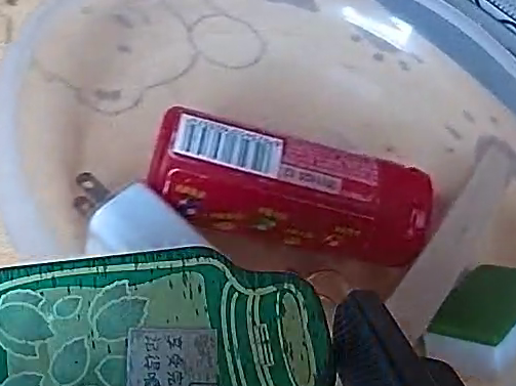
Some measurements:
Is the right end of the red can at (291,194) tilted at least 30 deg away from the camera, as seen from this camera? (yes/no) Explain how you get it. Ends: right (432,228); left (149,159)
Axis, left to right (right, down, forward): [0.95, 0.23, 0.18]
Result: No.
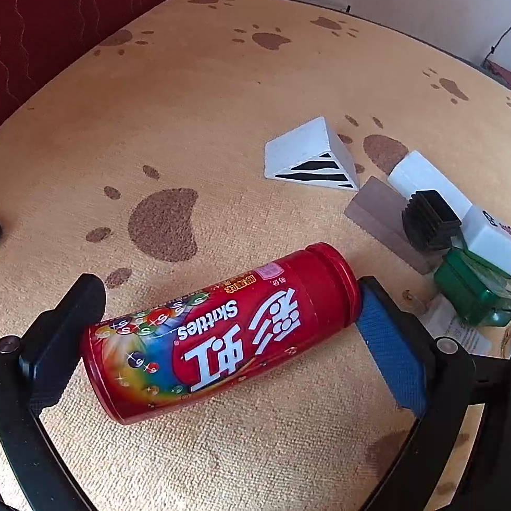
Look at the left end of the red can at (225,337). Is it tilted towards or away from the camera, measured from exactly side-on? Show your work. Ends: left (92,386); right (351,270)
Axis, right to left (right, down, forward): [-0.86, 0.37, -0.36]
Result: Towards.
